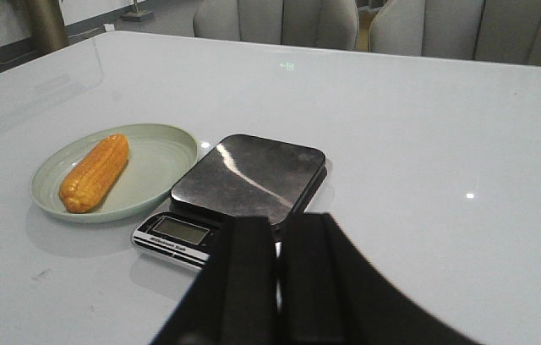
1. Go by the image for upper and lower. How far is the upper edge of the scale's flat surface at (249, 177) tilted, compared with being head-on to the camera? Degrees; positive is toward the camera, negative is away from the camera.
-54
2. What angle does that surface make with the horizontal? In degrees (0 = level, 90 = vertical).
1 degree.
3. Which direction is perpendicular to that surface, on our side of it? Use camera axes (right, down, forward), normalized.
(-0.06, -0.81, -0.58)
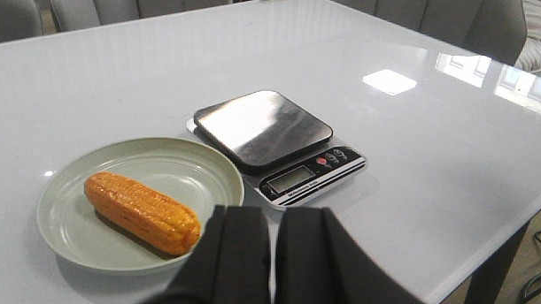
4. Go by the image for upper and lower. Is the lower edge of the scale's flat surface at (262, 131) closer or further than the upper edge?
Closer.
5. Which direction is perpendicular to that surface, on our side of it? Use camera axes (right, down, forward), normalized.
(0.06, -0.80, -0.59)
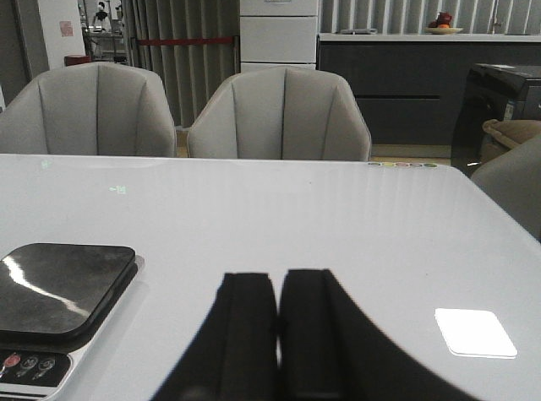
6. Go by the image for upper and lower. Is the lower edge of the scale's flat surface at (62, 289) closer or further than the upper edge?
Closer.
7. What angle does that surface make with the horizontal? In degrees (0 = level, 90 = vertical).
1 degree.
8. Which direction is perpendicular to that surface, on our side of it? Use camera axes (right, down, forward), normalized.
(0.00, -0.92, -0.40)
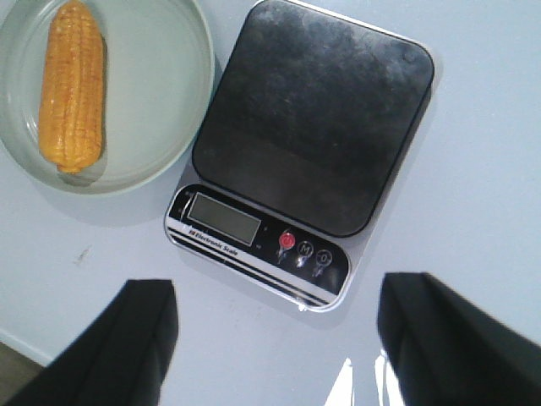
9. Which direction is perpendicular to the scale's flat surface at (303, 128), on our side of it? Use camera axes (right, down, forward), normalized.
(-0.17, -0.02, -0.99)
